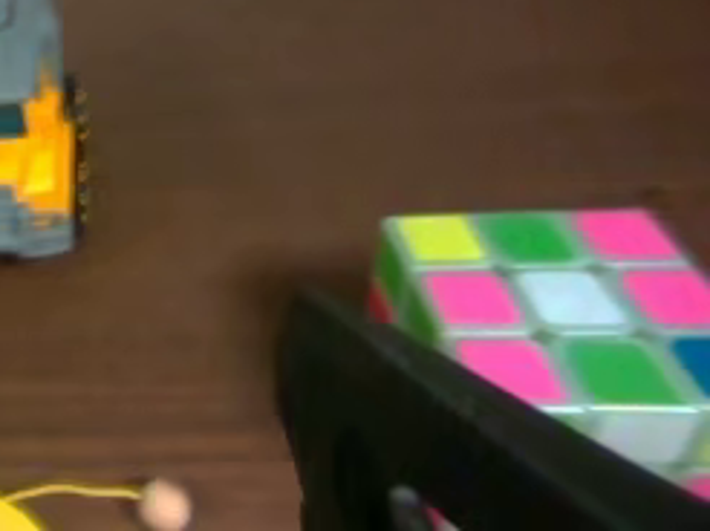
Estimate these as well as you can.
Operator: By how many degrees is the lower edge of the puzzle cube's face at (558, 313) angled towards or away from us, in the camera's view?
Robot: 45° towards
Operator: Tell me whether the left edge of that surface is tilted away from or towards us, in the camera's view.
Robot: Towards
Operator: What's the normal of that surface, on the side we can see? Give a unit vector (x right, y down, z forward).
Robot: [0.14, -0.70, -0.70]
